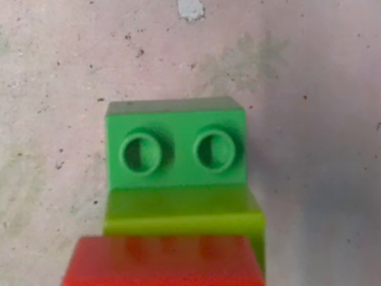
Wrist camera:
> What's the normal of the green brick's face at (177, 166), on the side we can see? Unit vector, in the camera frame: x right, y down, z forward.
(0.08, 0.09, -0.99)
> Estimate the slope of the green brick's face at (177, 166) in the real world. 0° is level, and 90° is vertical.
7°
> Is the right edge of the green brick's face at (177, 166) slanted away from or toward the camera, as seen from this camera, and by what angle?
away by 3°
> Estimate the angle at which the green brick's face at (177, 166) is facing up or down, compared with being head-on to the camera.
down by 8°
